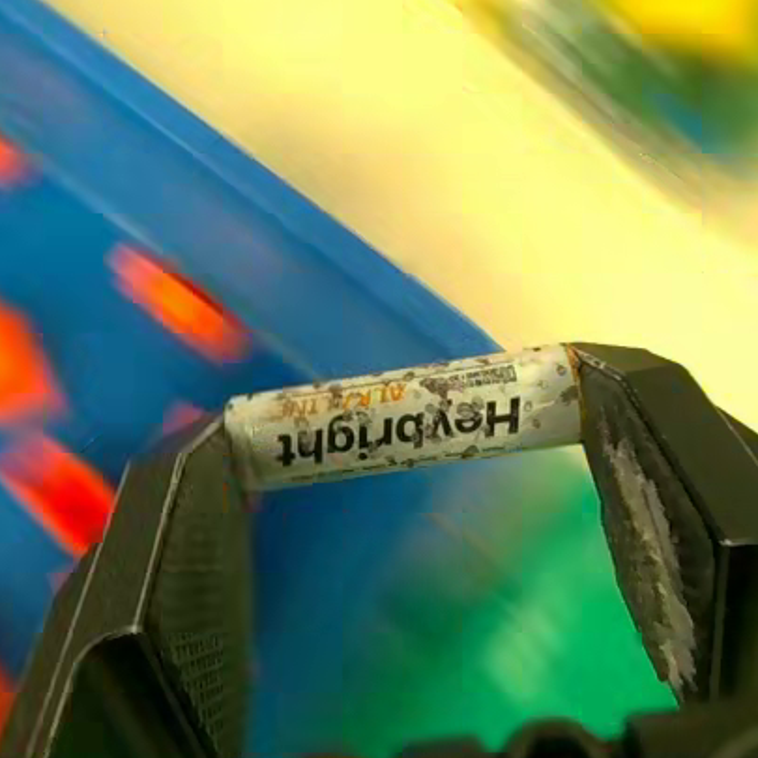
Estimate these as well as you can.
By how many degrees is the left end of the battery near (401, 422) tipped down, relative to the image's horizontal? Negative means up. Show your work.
Ends: left (229, 454); right (577, 389)
Result: 11
